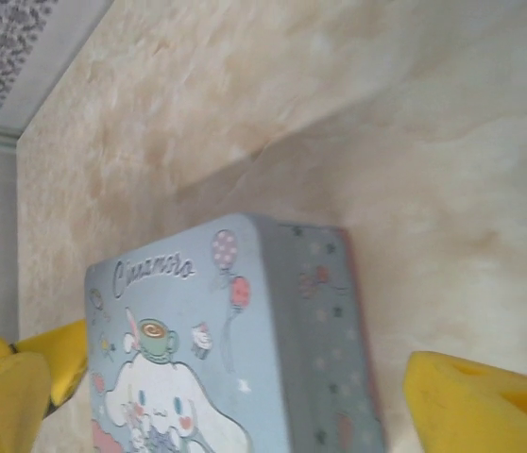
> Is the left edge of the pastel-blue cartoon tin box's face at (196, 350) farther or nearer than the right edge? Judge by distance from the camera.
farther
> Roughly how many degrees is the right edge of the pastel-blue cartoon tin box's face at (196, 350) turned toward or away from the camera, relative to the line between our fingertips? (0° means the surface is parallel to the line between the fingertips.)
48° toward
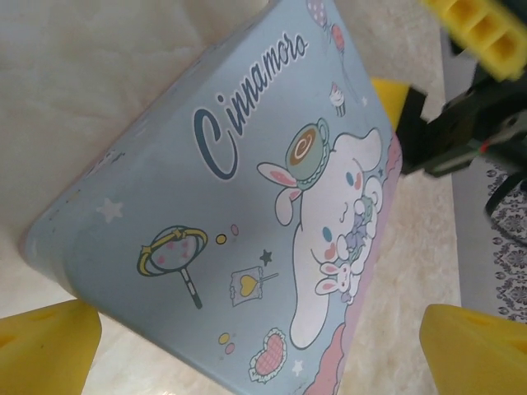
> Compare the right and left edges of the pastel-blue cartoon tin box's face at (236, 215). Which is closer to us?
left
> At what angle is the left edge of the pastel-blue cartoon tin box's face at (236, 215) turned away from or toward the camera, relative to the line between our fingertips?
44° toward
